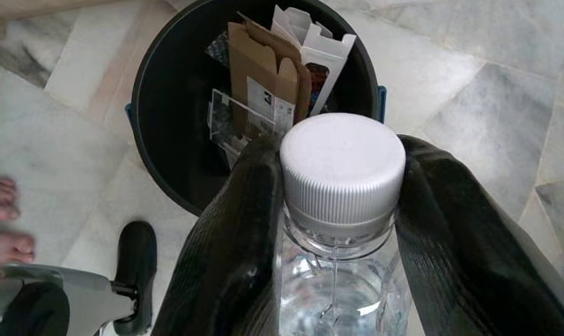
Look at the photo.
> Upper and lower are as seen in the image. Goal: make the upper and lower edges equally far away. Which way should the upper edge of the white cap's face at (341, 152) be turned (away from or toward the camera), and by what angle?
turn it 50 degrees toward the camera
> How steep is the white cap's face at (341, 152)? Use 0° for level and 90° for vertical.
44 degrees
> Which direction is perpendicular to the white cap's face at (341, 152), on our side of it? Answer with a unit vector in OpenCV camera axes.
(-0.02, -0.74, -0.68)
